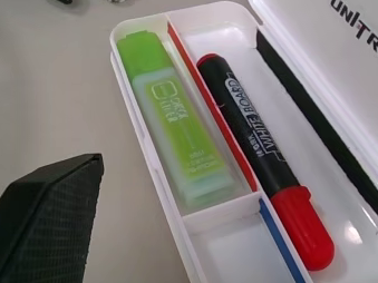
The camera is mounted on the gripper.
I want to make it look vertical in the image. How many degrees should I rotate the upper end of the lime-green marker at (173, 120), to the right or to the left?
turn it 24 deg to the right

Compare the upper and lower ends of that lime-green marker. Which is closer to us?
the lower end

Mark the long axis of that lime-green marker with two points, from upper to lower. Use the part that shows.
(134, 32) and (212, 205)

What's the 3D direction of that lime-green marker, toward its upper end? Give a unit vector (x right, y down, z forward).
[-0.34, -0.75, 0.57]

